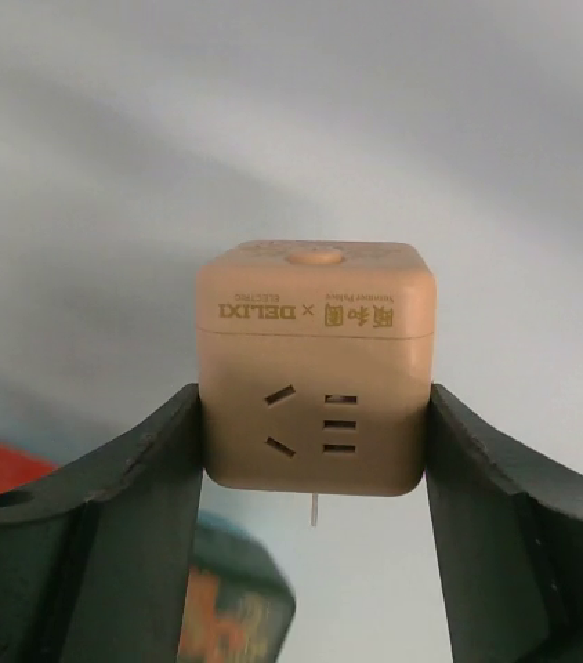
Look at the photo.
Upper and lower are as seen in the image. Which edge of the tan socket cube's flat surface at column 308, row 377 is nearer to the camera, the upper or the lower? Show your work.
Normal (right, down, forward): (-0.10, 0.16, -0.98)
Result: the upper edge
